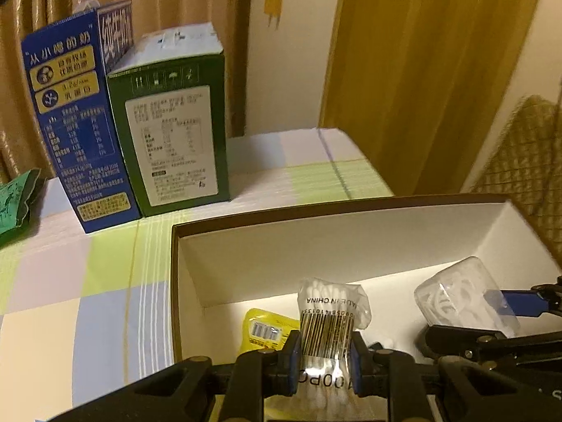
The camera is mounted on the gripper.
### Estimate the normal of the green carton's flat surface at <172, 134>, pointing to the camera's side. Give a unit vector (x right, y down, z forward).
(0.26, 0.66, -0.71)

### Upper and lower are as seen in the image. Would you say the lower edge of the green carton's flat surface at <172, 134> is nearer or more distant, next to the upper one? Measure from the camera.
more distant

